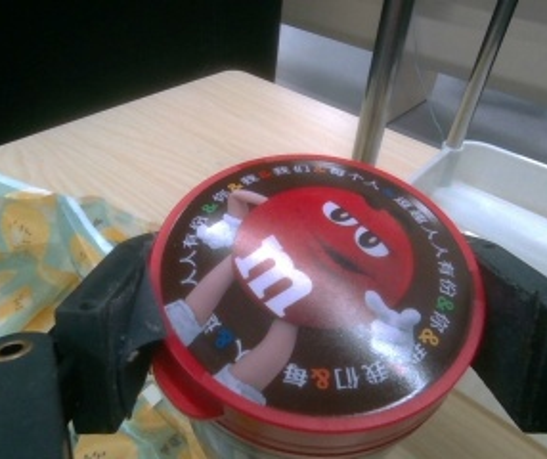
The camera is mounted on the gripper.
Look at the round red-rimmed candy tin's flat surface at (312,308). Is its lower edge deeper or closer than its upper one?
Closer.
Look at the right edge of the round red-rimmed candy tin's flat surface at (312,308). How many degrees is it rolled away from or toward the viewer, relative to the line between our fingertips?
2 deg away.
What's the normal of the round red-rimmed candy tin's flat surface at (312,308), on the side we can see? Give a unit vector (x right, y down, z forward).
[0.06, -0.62, -0.78]
